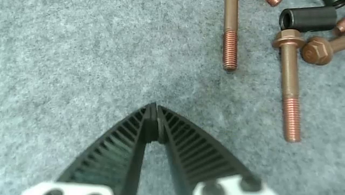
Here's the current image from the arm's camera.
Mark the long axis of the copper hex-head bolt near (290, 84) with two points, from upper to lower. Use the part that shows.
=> (288, 29) and (292, 142)
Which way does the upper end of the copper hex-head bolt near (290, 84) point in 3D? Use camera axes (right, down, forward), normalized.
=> [0.10, -0.98, 0.16]
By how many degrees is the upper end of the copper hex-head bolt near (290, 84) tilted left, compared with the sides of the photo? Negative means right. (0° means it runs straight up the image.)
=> 2
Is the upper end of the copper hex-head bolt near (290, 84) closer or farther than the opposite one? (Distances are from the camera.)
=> Farther
